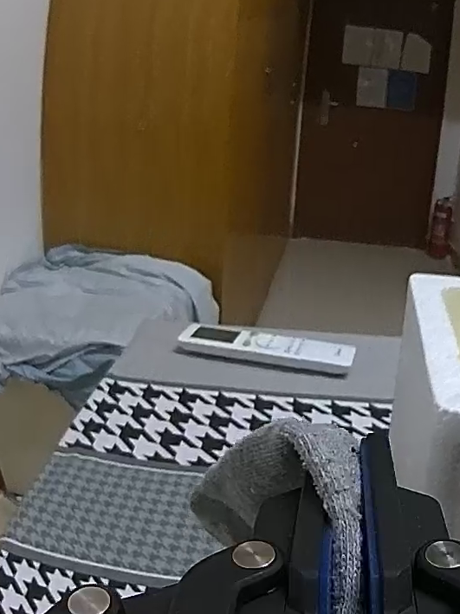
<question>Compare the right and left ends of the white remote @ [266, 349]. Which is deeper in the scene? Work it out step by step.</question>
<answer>Ends: left [178, 336]; right [354, 361]
Axis, right to left (right, down, forward): [-0.96, -0.13, 0.24]
Result: The left end.</answer>
